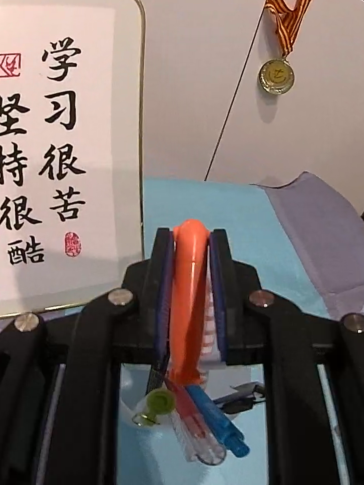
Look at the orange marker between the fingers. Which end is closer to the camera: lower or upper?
Lower.
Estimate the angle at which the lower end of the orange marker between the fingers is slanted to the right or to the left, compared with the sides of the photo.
3° left.
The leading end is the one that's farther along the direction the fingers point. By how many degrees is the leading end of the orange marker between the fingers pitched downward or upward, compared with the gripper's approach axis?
39° up.
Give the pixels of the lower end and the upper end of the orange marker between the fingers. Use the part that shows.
(184, 386) and (193, 219)
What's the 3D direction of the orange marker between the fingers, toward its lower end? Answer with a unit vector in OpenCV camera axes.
[-0.07, 0.94, -0.35]
